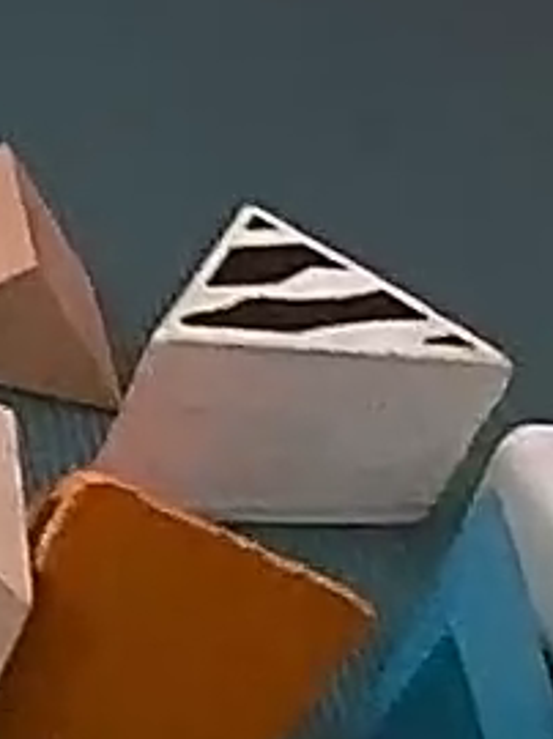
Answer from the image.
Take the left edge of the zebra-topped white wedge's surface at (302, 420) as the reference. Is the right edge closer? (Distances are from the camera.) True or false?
False.
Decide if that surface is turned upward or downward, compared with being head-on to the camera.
Downward.
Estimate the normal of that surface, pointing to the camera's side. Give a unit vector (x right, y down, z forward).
x=0.49, y=0.61, z=-0.63
